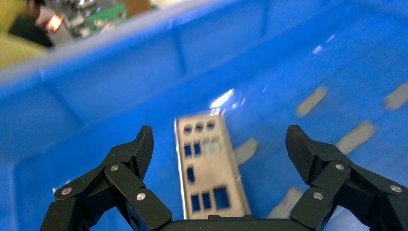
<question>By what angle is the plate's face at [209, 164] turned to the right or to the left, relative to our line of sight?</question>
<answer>to the left by 5 deg</answer>
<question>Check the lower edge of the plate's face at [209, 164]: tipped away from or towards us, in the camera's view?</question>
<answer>towards us</answer>
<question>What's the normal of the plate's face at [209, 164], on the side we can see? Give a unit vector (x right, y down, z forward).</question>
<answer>[-0.10, -0.60, -0.80]</answer>
